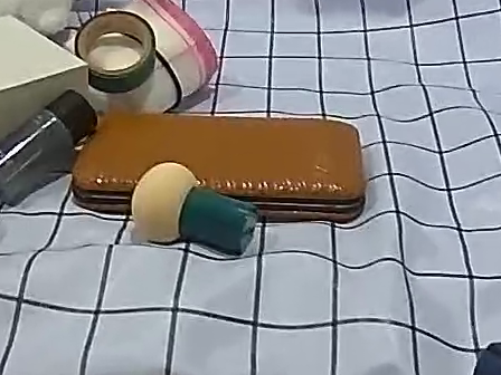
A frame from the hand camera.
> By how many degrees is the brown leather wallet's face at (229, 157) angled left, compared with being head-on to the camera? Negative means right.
-1
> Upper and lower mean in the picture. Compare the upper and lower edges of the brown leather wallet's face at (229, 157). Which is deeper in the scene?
Upper
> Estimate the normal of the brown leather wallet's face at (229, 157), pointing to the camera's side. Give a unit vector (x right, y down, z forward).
[0.02, -0.81, -0.58]
